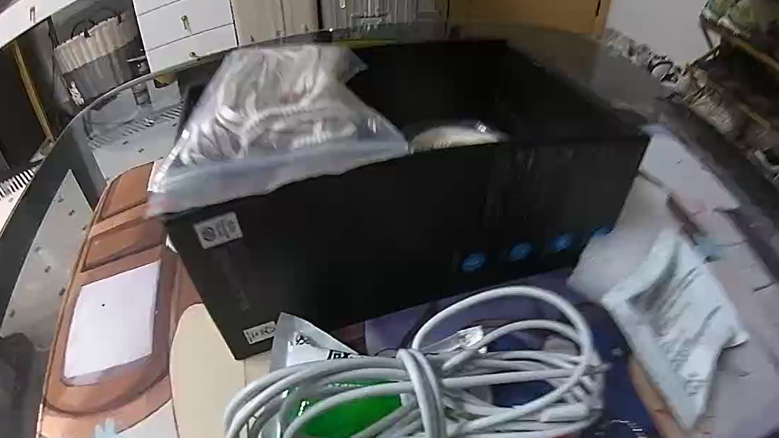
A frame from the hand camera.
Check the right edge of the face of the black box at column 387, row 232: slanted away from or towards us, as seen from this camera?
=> away
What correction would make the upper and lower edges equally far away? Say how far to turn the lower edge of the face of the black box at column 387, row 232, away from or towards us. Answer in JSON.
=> {"turn": "towards", "degrees": 40}
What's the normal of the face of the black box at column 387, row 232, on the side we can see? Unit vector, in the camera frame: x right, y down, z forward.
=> [0.31, 0.58, -0.75]
